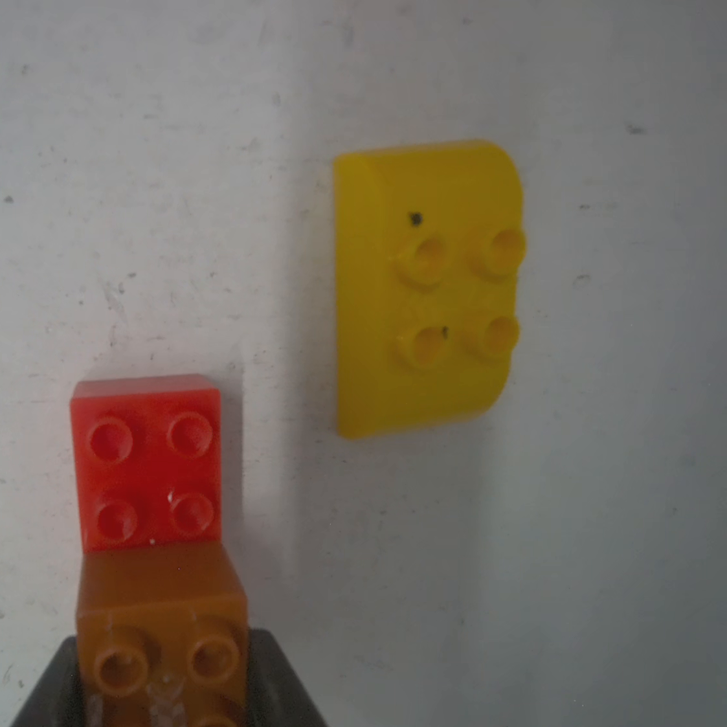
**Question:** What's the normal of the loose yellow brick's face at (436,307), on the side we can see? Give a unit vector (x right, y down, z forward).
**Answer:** x=0.54, y=0.18, z=-0.82

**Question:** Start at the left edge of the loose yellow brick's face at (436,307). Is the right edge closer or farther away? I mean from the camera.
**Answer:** Farther away.

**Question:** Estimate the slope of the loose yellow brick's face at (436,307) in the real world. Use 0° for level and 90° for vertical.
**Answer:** 2 degrees.

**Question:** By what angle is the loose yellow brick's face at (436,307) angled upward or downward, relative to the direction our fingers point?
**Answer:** 12 degrees up.

